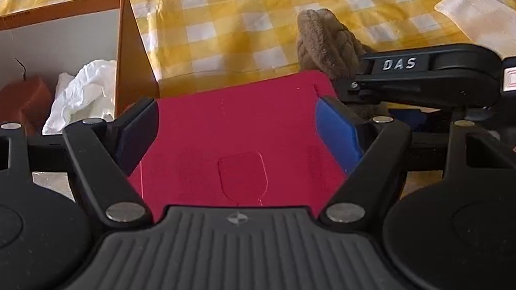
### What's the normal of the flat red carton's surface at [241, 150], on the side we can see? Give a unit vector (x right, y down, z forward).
x=-0.03, y=-0.47, z=-0.88

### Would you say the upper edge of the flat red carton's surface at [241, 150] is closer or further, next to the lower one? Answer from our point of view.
further

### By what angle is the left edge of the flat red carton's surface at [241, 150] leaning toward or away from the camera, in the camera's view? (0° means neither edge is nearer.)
away from the camera by 4 degrees

